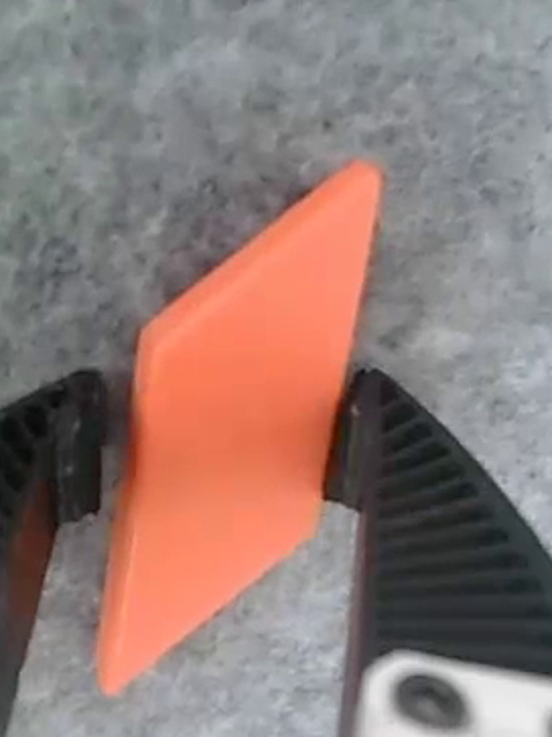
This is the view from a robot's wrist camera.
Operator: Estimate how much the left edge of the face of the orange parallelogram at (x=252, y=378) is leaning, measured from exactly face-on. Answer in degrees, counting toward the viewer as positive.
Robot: 22
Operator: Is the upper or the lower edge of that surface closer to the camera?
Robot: The upper edge.
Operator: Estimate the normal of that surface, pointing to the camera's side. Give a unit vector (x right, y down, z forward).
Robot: (0.37, 0.36, -0.86)
